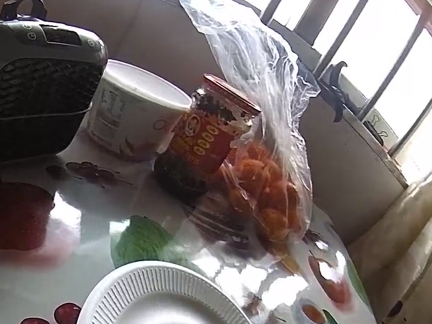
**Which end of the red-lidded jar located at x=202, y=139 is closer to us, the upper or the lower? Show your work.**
Ends: lower x=171, y=194; upper x=232, y=85
Axis, upper to lower (right, down, forward): [-0.51, 0.80, 0.31]
Result: the upper end

